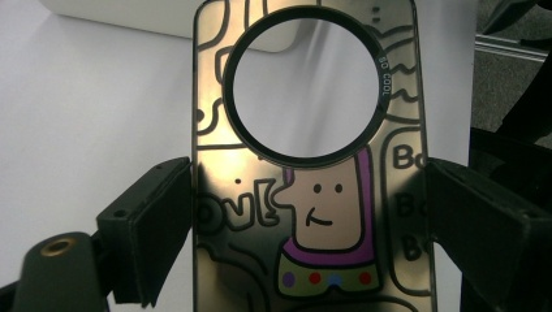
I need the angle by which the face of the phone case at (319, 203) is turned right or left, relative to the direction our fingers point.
left by 4 degrees
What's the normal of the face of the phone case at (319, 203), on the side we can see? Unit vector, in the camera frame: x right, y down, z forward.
(-0.06, -0.13, -0.99)
